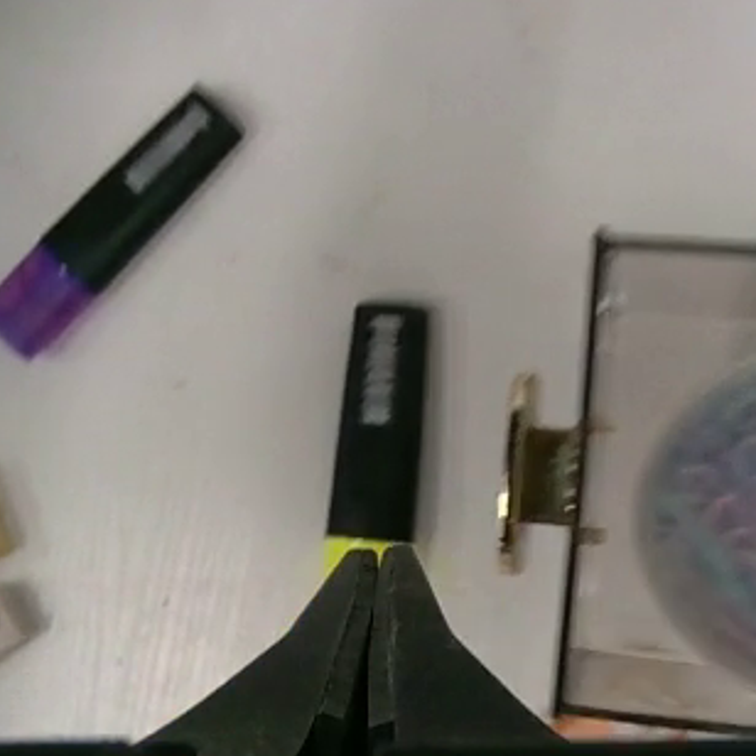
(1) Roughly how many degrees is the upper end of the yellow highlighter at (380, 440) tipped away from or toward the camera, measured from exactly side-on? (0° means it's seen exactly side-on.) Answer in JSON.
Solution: {"direction": "away", "degrees": 6}
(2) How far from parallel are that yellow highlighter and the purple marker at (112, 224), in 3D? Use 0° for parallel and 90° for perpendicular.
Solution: 39°.
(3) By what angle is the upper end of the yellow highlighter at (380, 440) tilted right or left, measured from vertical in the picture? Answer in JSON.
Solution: {"direction": "right", "degrees": 6}
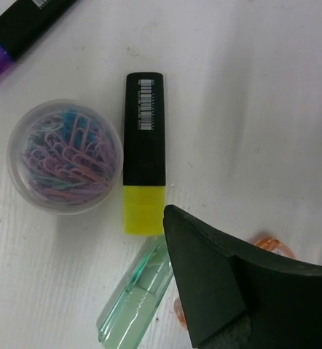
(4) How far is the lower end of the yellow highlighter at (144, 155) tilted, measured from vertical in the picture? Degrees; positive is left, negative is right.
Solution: 0
